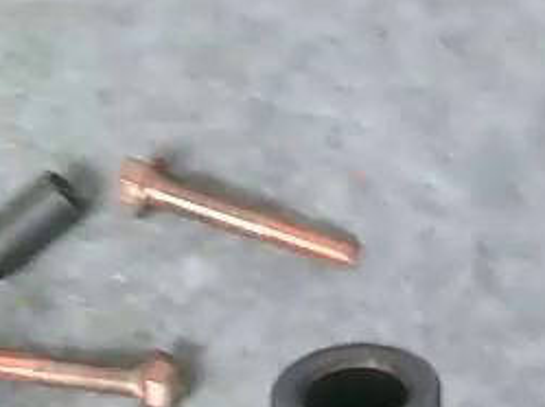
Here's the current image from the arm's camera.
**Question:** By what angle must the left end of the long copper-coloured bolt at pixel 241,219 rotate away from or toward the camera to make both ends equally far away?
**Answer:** turn it 14 degrees toward the camera

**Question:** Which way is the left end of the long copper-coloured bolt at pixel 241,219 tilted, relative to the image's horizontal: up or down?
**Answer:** up

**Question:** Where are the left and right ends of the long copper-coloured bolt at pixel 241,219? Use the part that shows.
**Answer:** 118,178 and 357,258

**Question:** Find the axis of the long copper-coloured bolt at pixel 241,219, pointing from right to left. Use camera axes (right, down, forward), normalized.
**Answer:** [-0.93, -0.30, 0.21]

